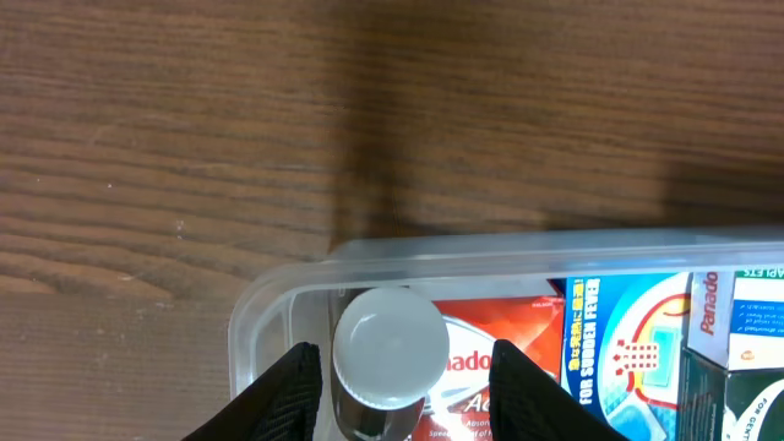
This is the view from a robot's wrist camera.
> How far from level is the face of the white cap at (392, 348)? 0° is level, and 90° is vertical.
21 degrees
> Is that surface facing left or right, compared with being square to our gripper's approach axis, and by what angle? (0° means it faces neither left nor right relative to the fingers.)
4 degrees right
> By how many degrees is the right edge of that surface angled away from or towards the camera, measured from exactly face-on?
3 degrees away
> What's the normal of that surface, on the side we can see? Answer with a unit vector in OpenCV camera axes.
x=0.05, y=-0.25, z=-0.97
